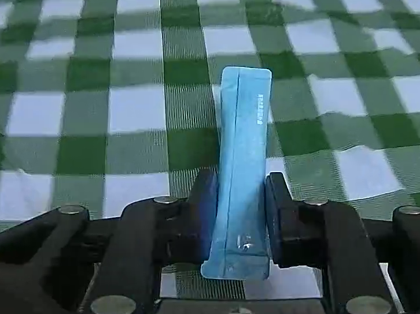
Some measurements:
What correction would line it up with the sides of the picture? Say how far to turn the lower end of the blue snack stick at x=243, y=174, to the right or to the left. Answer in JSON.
{"turn": "right", "degrees": 3}
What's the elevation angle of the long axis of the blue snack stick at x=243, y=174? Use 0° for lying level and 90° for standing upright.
5°
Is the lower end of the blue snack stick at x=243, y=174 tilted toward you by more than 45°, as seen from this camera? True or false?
False
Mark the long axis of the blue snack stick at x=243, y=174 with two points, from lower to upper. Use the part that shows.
x=237, y=280 and x=249, y=67
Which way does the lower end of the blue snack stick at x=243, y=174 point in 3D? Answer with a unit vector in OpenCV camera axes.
(-0.10, 0.84, -0.54)
